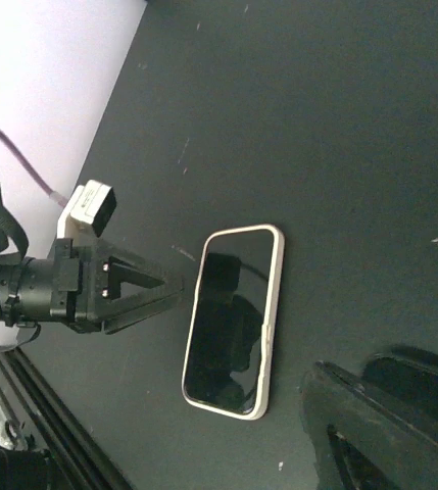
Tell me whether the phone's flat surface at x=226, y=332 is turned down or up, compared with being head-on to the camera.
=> up
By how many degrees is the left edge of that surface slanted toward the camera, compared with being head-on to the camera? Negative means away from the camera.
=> -32
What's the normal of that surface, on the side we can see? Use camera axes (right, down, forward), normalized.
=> [-0.54, -0.38, -0.75]
